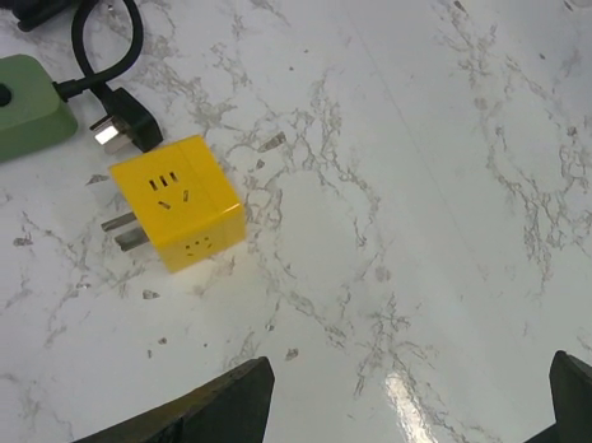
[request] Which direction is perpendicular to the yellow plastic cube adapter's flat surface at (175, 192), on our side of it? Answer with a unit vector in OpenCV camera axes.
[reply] x=0.07, y=-0.37, z=-0.92
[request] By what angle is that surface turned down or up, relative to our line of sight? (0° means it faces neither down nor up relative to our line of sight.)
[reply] up by 25°
